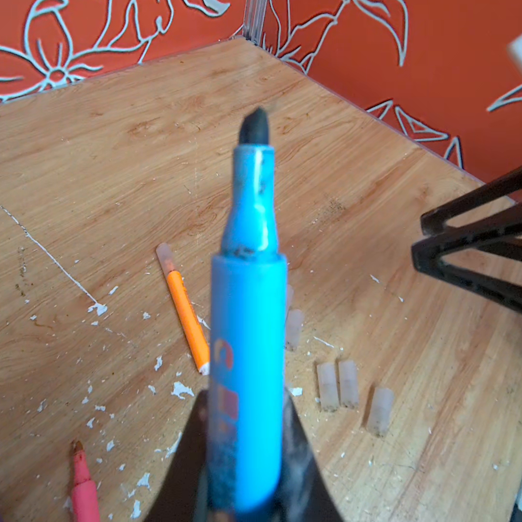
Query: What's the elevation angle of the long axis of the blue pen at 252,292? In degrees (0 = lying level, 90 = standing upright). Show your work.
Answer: Ends: lower 255,521; upper 250,108
Axis, upper to lower (right, down, forward): [0.01, 0.99, 0.11]
Up: [0.19, -0.56, -0.81]
Result: 40°
